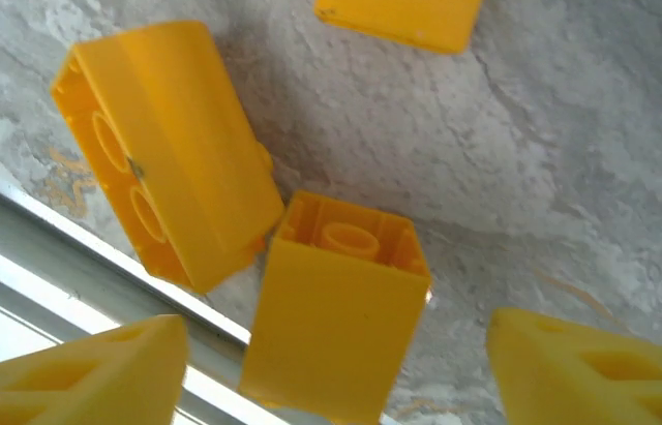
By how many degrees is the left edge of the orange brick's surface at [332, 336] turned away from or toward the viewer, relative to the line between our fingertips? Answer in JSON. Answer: {"direction": "away", "degrees": 3}
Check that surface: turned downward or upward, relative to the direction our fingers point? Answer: up
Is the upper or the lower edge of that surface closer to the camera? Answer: upper
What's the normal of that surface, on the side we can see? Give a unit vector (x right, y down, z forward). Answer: [-0.06, 0.35, -0.94]
